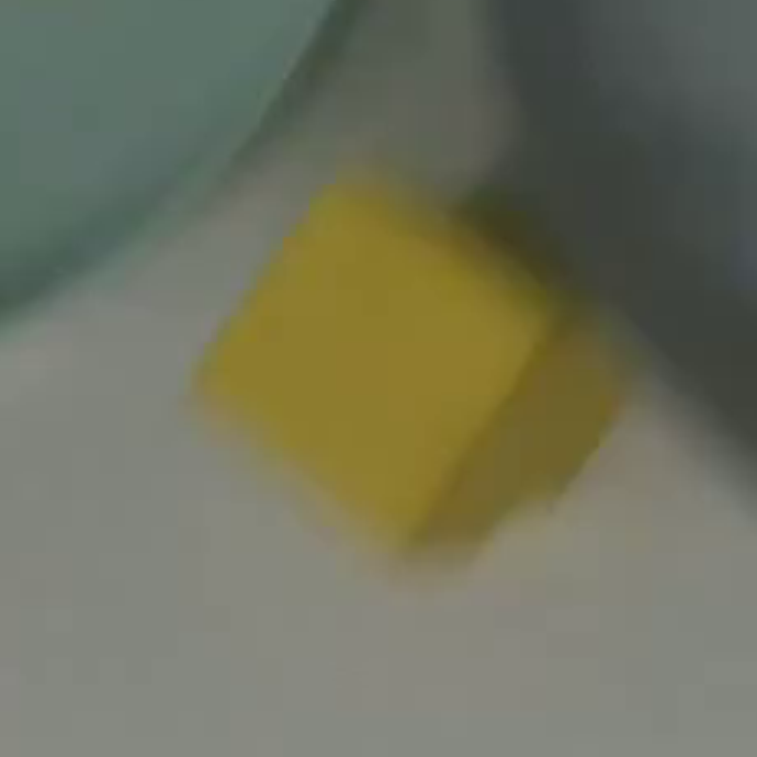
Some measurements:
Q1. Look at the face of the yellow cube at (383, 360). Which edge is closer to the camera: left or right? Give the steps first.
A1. Normal (right, down, forward): (-0.42, -0.09, -0.90)
Result: right

